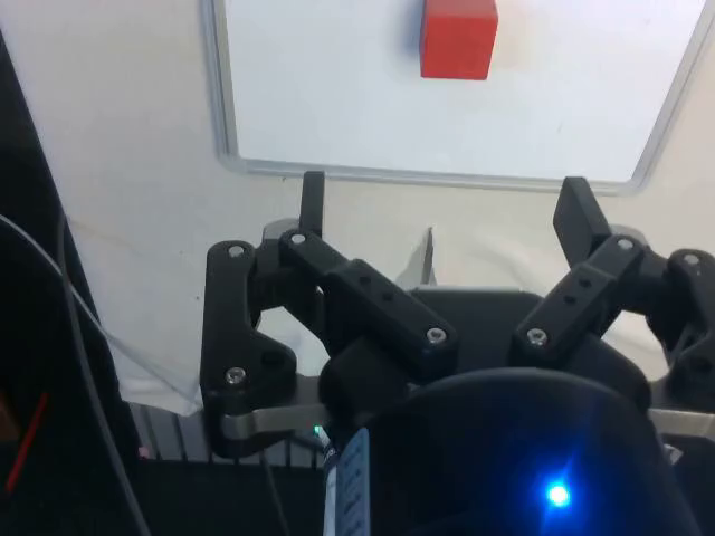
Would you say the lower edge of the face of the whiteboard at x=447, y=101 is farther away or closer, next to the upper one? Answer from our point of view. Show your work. Normal (right, down, forward): (-0.04, 0.71, -0.70)
Result: Farther away.
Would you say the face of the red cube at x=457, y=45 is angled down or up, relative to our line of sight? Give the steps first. Normal (right, down, forward): (-0.08, 0.77, -0.63)
Result: Down.
